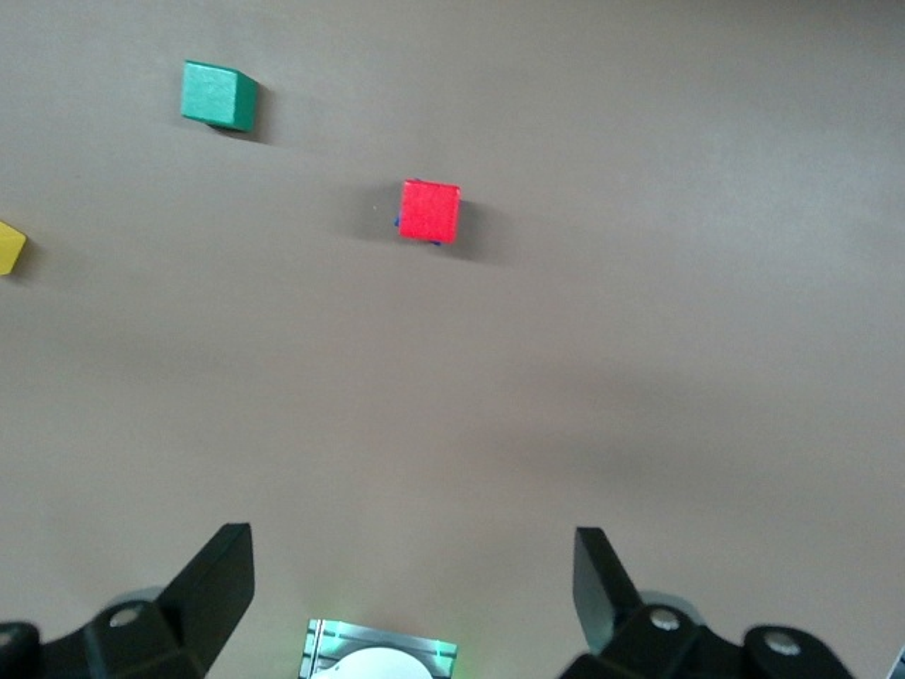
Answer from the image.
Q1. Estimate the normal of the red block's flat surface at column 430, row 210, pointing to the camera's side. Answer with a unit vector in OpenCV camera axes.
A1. [0.02, 0.25, -0.97]

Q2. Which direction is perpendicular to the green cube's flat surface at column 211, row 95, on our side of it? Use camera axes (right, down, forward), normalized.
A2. [0.03, 0.27, -0.96]

